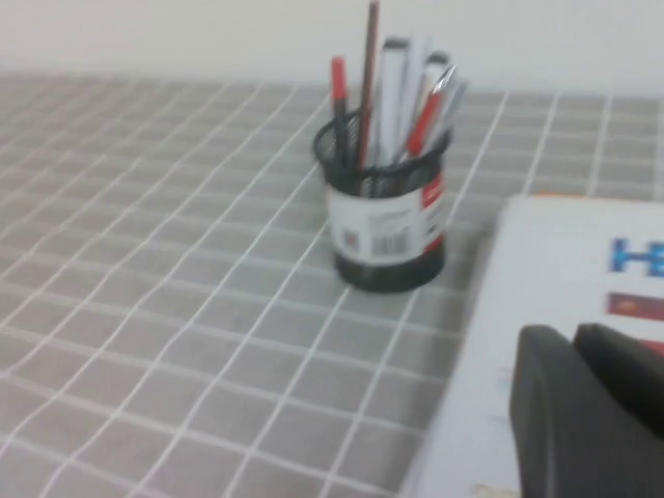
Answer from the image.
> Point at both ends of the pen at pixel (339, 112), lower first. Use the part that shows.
(342, 166) and (336, 56)
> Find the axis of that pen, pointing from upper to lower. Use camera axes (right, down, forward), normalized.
[0.06, 0.98, 0.21]
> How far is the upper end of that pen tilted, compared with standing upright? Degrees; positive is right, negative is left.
4
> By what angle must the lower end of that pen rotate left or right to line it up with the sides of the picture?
turn it 3° left
